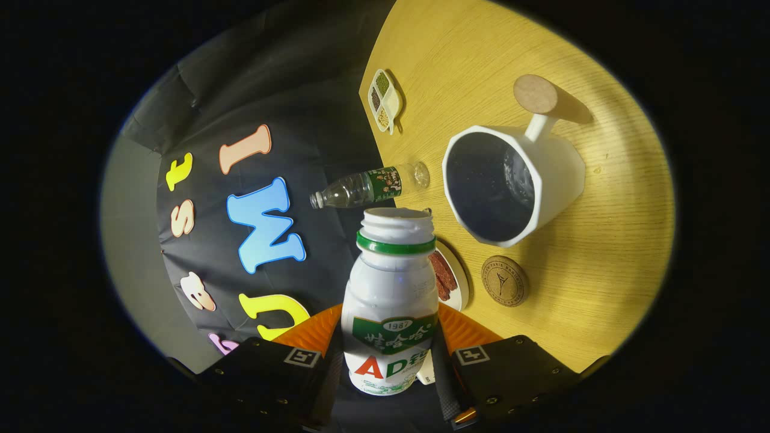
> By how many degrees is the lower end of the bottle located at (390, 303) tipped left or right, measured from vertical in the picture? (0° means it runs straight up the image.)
6 degrees left
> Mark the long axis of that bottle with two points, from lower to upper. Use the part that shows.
(379, 395) and (400, 208)
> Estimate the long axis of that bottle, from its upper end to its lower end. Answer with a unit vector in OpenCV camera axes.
[-0.08, 1.00, -0.01]
